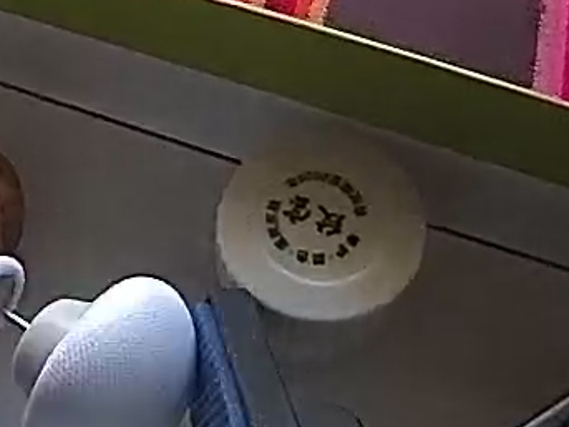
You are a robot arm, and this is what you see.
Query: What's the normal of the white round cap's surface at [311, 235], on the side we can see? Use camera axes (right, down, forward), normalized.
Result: (0.01, -0.44, -0.90)
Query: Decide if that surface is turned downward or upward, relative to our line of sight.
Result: Up.
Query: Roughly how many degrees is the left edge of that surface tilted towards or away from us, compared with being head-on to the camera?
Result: 2 degrees towards.
